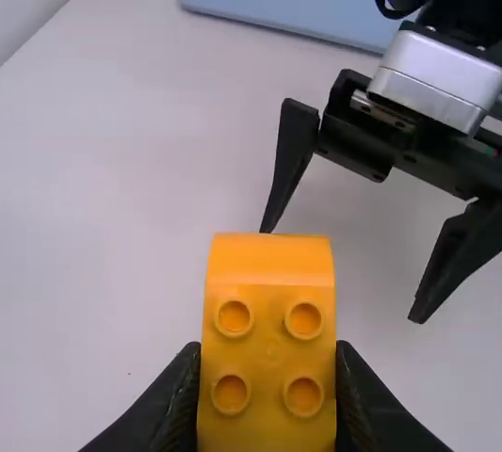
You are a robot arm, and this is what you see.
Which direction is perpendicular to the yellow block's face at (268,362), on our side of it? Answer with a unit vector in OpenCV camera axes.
[-0.08, -0.22, -0.97]
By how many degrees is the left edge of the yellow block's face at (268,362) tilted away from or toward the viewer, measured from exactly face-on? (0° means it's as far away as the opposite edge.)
away by 2°
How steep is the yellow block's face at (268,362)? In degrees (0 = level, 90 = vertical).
15°
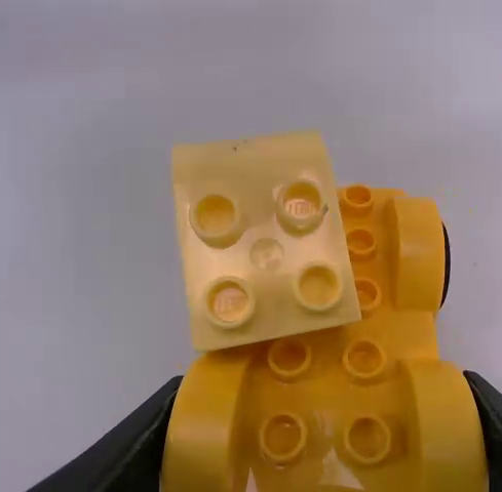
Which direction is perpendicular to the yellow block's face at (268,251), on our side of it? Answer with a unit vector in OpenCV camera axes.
[-0.10, -0.27, -0.96]
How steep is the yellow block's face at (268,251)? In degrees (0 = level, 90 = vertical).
20°
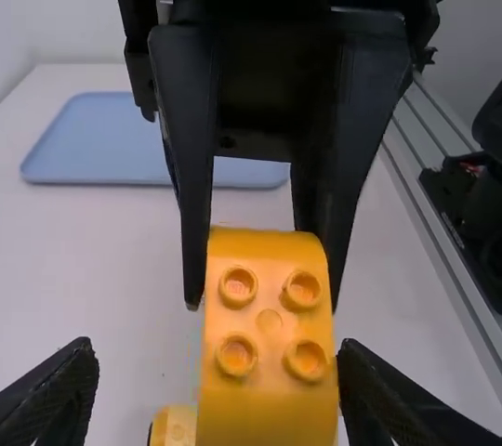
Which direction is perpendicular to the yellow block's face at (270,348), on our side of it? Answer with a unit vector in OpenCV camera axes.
[0.15, -0.38, -0.91]
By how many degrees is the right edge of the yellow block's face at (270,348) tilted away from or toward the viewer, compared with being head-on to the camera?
away by 12°
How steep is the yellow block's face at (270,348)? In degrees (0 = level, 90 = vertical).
23°
